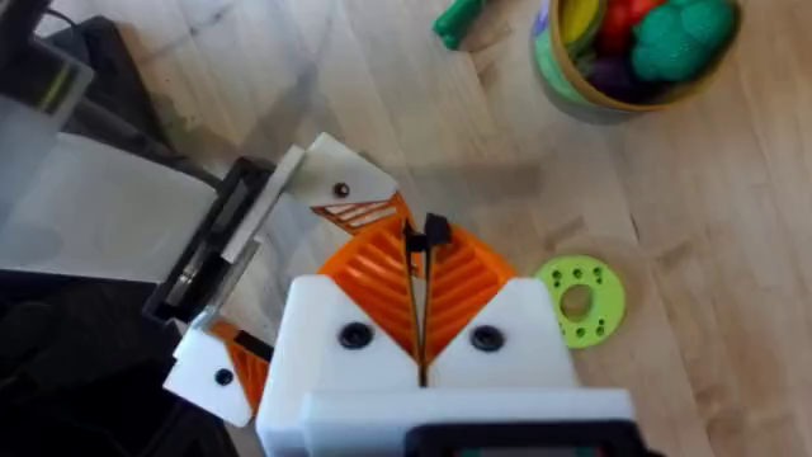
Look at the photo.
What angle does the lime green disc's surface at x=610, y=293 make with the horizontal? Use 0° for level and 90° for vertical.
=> 1°
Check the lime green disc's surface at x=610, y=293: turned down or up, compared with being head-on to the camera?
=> down
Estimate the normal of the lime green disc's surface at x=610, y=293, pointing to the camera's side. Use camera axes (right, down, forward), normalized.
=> (0.01, 0.09, -1.00)
